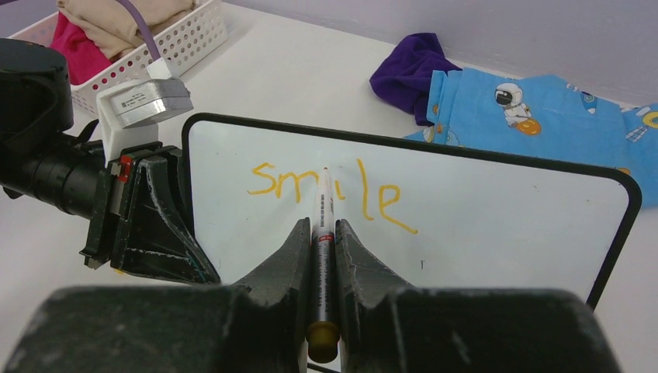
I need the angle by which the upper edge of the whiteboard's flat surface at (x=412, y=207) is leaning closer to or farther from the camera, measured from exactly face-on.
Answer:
closer by 21°
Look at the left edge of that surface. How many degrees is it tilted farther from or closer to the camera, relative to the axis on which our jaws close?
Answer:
farther by 16°
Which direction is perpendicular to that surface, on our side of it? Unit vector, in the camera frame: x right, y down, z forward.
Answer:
(-0.27, 0.30, -0.91)
